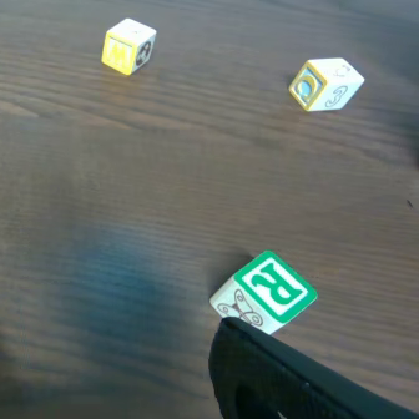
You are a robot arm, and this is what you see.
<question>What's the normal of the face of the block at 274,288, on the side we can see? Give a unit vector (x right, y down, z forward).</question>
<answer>[0.33, -0.57, -0.75]</answer>
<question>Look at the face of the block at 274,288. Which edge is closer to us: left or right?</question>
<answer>the left edge</answer>
